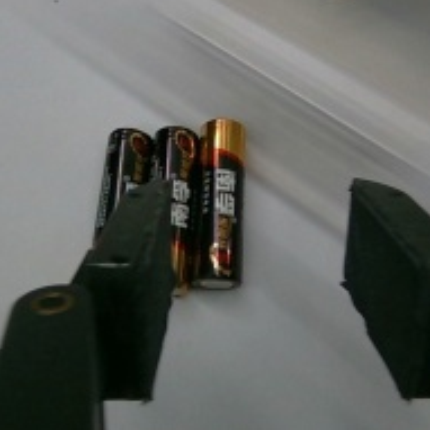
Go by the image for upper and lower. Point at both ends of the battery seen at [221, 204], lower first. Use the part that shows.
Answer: [218, 289] and [225, 120]
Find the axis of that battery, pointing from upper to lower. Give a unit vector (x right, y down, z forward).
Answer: x=-0.04, y=0.94, z=-0.35
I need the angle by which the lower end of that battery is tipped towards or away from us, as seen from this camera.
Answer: 23 degrees towards
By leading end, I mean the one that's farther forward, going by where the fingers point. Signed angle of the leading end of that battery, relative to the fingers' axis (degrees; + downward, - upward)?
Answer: -48
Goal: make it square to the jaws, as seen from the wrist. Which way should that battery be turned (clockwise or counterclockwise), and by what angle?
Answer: Turn it 3 degrees CCW
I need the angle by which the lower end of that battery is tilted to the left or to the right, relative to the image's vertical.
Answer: 2 degrees left
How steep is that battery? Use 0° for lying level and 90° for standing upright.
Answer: 0 degrees
